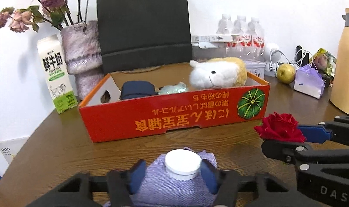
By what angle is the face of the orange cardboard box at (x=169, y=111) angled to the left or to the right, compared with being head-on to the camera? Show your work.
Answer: Normal (right, down, forward): (0.14, 0.45, -0.88)
Result: Right by 8°.
